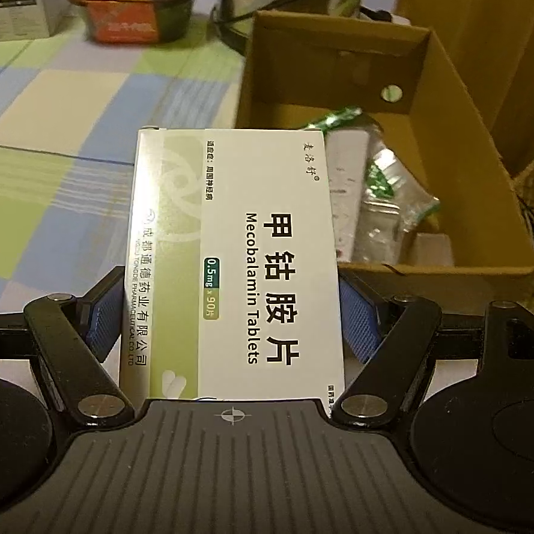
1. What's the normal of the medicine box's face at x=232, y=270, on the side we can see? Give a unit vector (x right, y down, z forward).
x=0.09, y=-0.27, z=-0.96
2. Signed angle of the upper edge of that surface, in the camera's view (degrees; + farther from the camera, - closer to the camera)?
15
